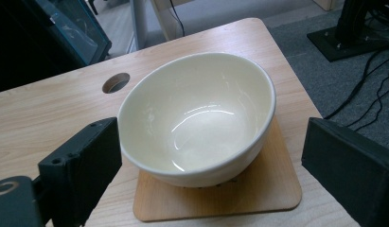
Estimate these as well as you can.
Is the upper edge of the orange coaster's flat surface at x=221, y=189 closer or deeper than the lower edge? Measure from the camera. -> Deeper.
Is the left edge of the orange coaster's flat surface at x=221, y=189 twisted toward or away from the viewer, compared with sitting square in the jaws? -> Away.
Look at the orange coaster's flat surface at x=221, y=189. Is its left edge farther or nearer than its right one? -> Farther.
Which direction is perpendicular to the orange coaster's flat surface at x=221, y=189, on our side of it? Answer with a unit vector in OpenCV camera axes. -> [-0.27, -0.63, -0.73]
